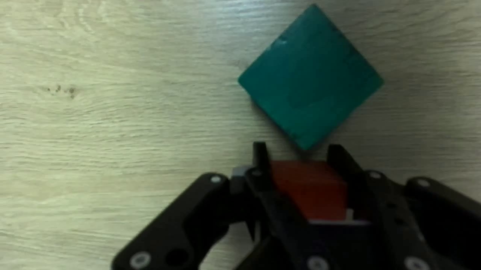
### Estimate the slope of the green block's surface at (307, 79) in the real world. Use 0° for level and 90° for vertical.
2°

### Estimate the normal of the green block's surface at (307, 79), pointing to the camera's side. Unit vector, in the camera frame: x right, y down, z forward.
(-0.14, 0.20, -0.97)

